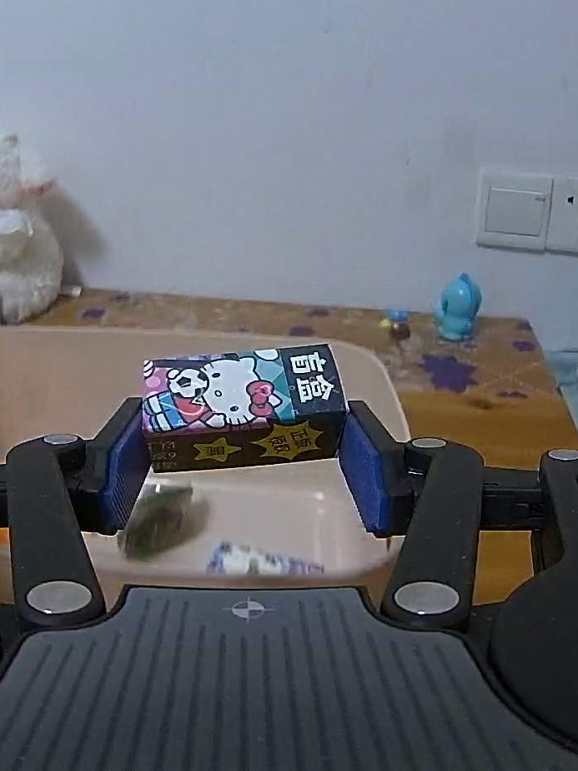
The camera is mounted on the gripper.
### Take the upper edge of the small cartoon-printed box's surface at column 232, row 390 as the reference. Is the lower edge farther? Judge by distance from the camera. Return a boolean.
False

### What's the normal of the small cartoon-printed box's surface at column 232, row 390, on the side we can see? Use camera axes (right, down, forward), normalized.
[0.09, -0.55, -0.83]

